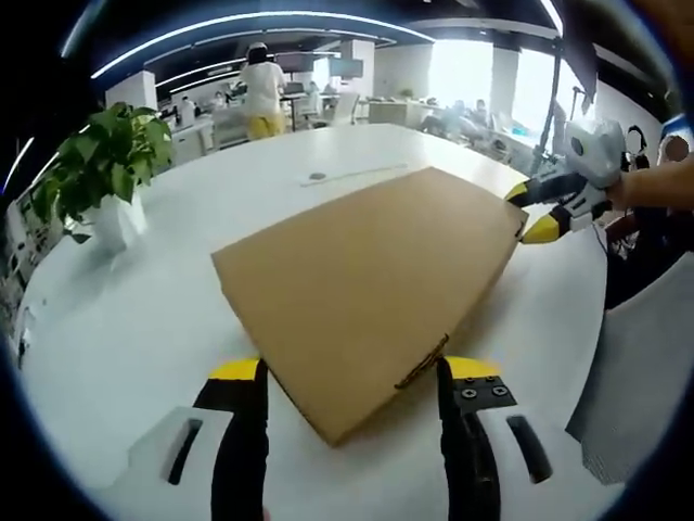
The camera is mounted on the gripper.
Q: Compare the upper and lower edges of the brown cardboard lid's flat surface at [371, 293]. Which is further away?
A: the upper edge
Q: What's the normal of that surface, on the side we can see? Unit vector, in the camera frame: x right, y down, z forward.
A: [0.01, -0.72, -0.70]
